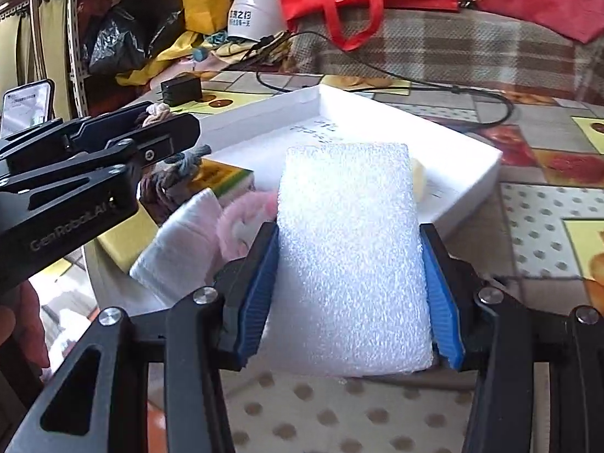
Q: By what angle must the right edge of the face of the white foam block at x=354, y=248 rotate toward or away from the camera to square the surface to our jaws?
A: turn it away from the camera by 7 deg
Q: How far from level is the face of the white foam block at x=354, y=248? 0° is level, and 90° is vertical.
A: 24 deg
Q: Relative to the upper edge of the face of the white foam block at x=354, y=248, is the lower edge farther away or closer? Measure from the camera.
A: closer
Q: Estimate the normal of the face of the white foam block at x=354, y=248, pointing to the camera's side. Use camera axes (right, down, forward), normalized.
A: [-0.23, -0.43, -0.87]
